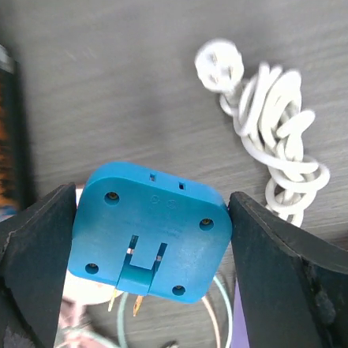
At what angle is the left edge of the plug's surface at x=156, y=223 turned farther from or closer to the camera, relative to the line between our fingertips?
1 deg closer.
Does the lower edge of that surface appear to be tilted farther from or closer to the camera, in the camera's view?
Farther.
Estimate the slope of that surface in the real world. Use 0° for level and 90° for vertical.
20 deg.
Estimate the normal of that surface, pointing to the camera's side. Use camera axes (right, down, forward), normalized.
(0.04, 0.39, -0.92)
